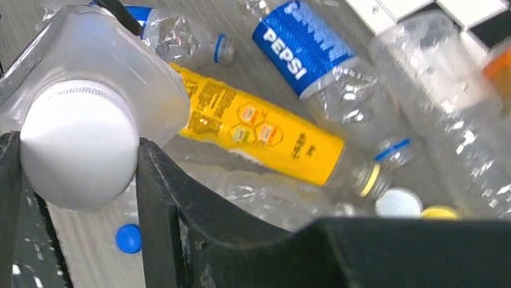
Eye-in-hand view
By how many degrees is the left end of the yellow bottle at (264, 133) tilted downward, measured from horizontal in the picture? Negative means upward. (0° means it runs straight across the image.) -26
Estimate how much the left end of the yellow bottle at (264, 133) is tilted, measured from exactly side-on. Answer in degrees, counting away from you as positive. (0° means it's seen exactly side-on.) -5
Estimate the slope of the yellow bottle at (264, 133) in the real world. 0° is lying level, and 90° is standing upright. 12 deg.
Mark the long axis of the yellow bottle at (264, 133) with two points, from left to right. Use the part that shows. (163, 84) and (385, 192)
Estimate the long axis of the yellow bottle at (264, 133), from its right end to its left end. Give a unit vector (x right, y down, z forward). x=-0.89, y=-0.45, z=-0.07
